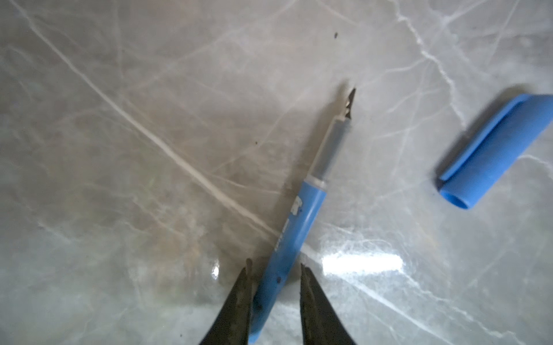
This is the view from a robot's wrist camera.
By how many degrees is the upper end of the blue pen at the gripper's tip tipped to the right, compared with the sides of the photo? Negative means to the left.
23
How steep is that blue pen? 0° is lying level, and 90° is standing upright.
5 degrees
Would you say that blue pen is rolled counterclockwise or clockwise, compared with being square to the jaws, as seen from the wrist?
CW
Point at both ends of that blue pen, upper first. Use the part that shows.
355,88 and 247,341
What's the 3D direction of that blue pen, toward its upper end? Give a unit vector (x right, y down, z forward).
x=0.41, y=-0.91, z=-0.03
